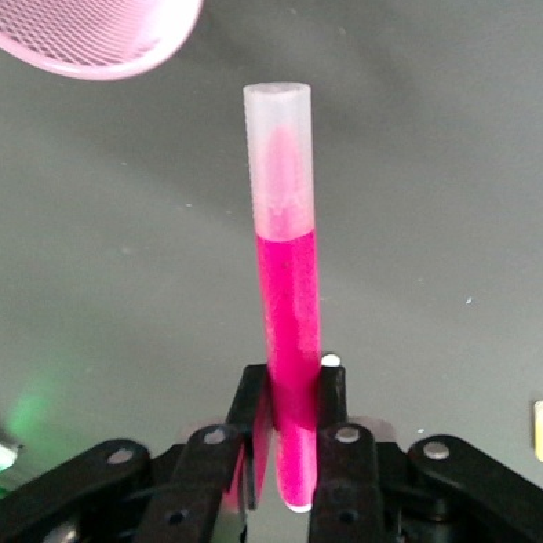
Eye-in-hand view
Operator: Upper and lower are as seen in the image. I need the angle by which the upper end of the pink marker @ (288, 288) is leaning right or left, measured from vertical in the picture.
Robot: 4 degrees left.
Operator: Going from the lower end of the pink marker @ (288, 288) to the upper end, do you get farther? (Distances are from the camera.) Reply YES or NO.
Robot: NO
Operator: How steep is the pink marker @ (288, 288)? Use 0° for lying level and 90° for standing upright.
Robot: 24 degrees.
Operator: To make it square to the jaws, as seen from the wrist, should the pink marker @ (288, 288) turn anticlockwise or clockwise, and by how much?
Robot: Turn it 1 degree clockwise.
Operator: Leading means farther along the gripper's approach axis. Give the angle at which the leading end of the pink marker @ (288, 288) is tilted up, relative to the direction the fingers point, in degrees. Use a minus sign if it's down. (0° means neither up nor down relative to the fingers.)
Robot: -75
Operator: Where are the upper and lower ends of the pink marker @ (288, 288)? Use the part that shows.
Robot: (275, 83) and (302, 511)
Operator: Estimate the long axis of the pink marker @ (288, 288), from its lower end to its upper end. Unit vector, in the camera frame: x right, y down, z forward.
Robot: (-0.07, -0.90, -0.42)
